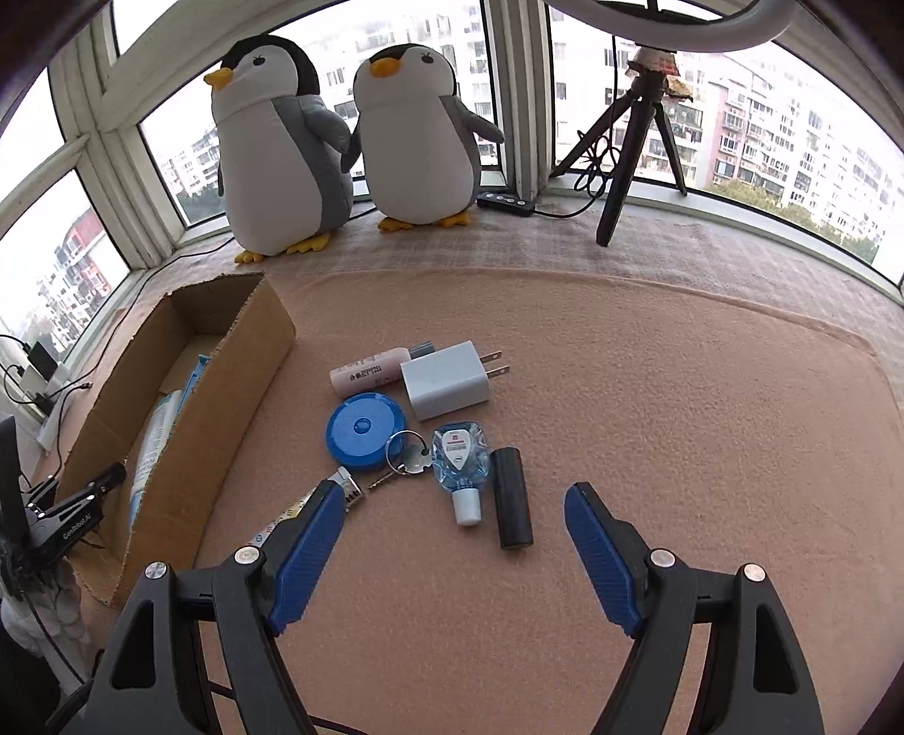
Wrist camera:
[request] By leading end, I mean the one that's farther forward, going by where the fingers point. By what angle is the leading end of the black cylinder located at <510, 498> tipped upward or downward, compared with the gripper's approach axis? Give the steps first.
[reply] Ends: upper <504, 447>; lower <516, 549>
Axis, lower to upper (right, down, forward): [-0.05, -0.77, 0.64]
Fingers: [0.00, -0.19, 0.98]
Result: 39 degrees up
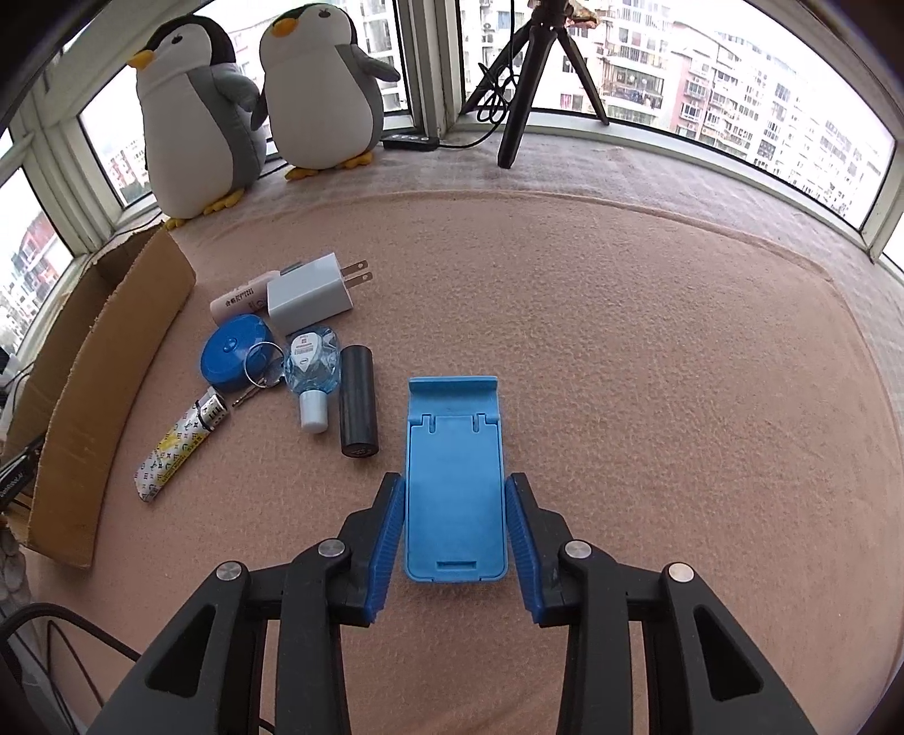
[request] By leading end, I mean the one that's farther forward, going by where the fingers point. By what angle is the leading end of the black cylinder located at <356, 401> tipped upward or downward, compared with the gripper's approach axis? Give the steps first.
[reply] Ends: upper <356, 345>; lower <359, 458>
Axis, lower to upper (right, down, forward): [-0.15, -0.82, 0.55]
Fingers: [0.00, -0.19, 0.98]
Result: 45 degrees up
